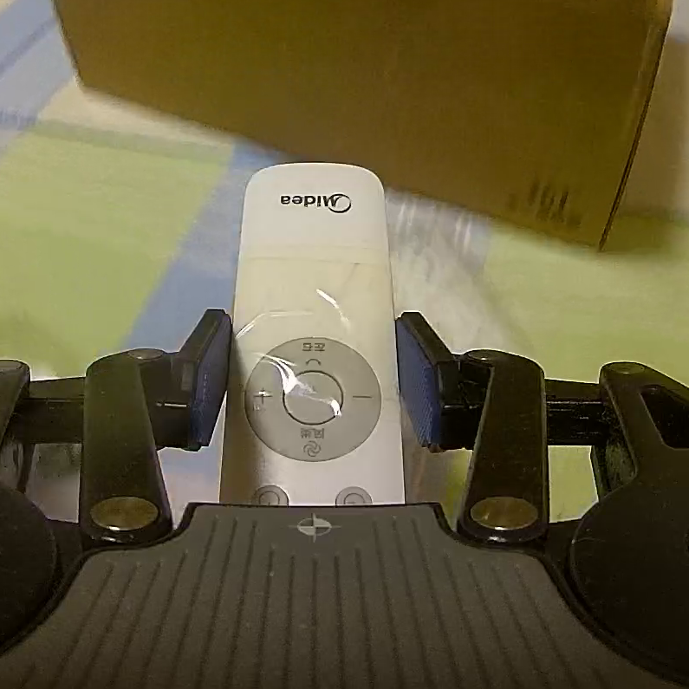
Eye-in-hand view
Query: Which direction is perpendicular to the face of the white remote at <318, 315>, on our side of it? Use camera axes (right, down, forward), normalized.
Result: x=0.01, y=-0.49, z=-0.87
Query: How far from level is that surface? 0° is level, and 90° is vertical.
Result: 4°
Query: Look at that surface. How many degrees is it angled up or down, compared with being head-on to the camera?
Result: up by 32°
